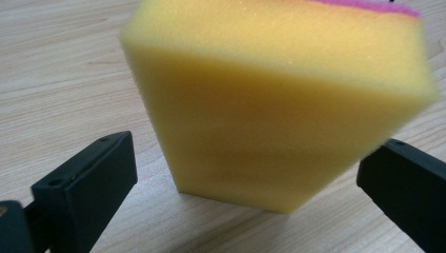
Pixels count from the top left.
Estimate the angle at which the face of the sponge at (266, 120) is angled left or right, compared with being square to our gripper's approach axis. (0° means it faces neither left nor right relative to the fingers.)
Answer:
14 degrees left
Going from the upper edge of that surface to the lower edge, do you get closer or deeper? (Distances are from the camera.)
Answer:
deeper
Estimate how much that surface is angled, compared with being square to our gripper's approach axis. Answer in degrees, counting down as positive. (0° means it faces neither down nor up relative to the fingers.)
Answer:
39
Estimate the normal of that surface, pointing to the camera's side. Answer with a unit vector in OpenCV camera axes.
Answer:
(-0.20, 0.81, -0.55)
